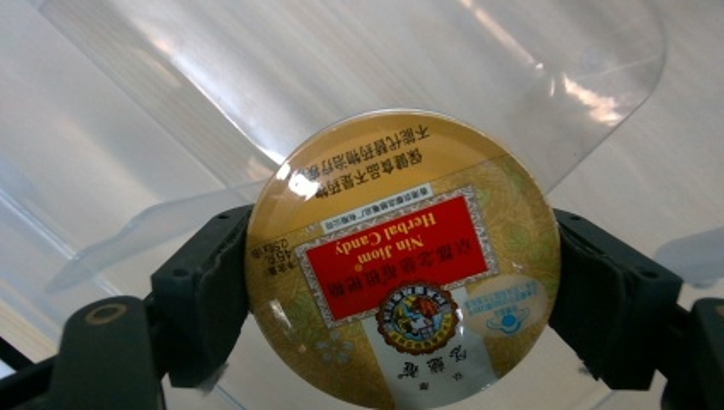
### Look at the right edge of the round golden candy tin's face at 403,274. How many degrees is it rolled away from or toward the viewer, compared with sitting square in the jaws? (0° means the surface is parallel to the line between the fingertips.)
2 degrees toward

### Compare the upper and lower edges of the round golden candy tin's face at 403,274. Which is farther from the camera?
Lower

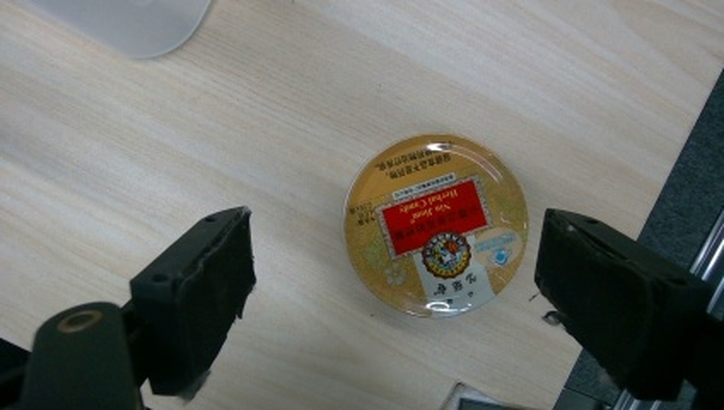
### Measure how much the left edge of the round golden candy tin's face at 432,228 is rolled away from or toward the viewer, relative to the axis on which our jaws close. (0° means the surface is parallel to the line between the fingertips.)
1 degree toward

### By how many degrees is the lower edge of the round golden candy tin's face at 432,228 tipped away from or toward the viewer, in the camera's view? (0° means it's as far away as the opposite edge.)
4 degrees away

